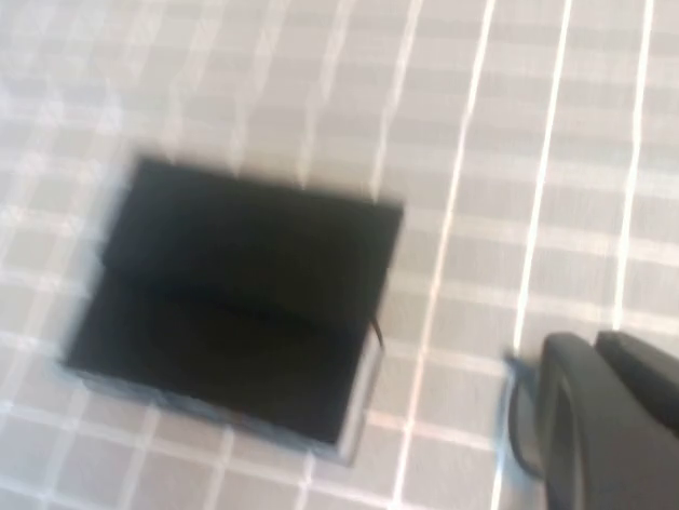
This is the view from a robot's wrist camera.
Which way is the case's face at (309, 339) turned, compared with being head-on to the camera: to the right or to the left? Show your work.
Normal (right, down, forward): (-0.21, -0.32, -0.92)
Result: to the left
